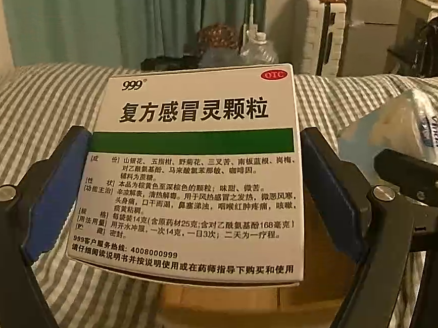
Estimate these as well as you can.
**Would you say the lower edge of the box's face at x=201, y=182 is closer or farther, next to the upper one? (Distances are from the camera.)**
closer

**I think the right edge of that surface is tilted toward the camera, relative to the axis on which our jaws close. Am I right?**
yes

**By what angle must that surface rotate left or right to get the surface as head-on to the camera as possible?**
turn it 11° right

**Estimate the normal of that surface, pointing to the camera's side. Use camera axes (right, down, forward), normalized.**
x=-0.13, y=-0.35, z=-0.93

